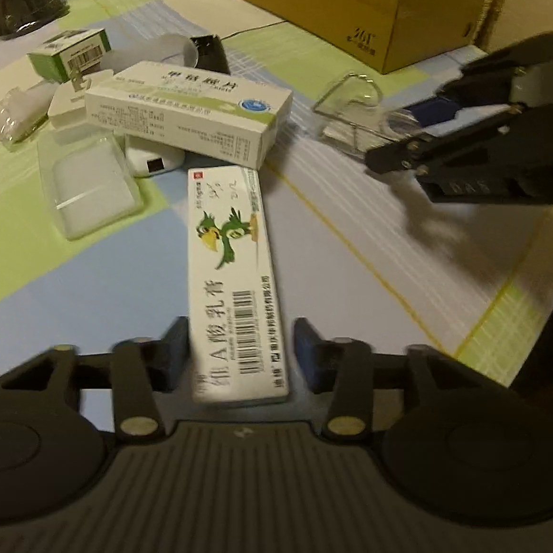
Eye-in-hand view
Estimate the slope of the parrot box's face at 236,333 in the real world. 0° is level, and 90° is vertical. 3°
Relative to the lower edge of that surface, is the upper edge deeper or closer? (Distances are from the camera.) deeper
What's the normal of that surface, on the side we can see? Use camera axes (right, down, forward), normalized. (0.11, -0.46, -0.88)
